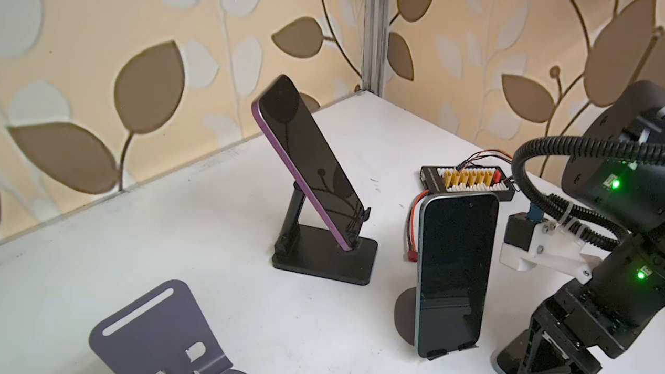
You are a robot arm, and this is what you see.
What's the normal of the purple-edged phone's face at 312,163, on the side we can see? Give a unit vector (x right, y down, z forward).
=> (0.81, -0.33, -0.49)
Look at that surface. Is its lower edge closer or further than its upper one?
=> closer
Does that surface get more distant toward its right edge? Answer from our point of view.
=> yes
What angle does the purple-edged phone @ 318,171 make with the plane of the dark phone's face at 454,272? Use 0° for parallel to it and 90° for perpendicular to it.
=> 1°
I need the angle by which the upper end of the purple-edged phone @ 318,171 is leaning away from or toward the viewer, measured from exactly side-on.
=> 13° toward
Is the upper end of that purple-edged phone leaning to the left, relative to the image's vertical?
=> yes
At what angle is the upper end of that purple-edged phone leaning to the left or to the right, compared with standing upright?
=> 30° left
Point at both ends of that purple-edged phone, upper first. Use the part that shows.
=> 267,83 and 359,243
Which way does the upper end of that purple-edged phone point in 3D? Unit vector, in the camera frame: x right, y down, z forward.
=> (-0.50, -0.83, -0.26)
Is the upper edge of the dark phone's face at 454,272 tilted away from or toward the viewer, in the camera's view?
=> toward
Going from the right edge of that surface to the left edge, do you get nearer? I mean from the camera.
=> yes
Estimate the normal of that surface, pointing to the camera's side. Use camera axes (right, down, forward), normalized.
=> (0.17, 0.22, -0.96)
